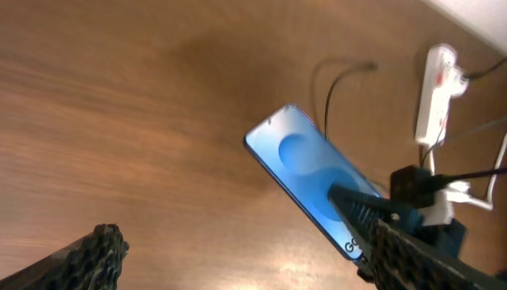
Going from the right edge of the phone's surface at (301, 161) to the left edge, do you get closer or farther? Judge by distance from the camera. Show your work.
Normal (right, down, forward): x=0.21, y=-0.37, z=-0.90
Result: Closer.
